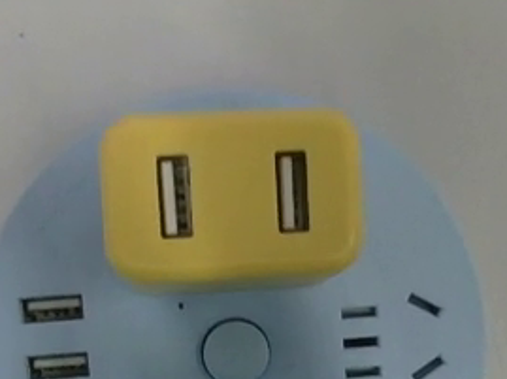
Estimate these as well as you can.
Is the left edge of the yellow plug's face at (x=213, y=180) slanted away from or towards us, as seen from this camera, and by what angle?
towards us by 5 degrees
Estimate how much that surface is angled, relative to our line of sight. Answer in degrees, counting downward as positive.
-12
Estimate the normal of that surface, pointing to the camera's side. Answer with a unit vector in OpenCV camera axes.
x=0.13, y=-0.20, z=-0.97
